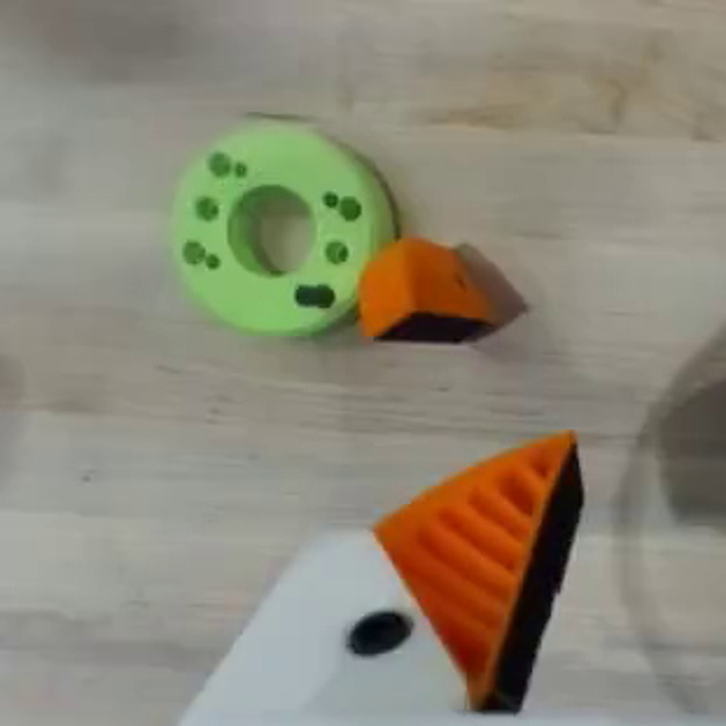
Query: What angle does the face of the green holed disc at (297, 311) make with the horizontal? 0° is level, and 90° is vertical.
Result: 1°
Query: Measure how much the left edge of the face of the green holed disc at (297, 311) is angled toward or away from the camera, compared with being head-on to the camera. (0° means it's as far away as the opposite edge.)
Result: 28° away
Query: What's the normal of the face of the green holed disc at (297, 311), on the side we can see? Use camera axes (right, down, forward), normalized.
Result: (-0.41, 0.02, -0.91)
